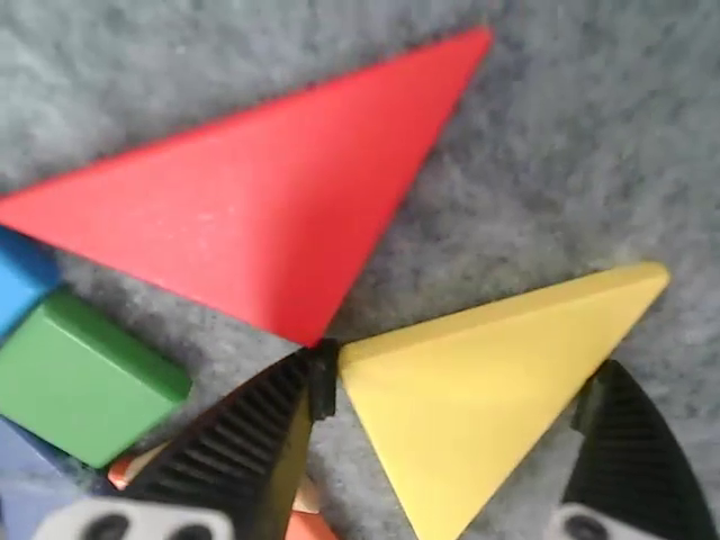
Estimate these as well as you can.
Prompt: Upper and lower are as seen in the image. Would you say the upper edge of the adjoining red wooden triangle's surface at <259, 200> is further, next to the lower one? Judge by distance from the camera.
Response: No

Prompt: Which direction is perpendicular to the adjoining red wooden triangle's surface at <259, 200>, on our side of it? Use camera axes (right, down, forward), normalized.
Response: (-0.03, 0.45, -0.89)

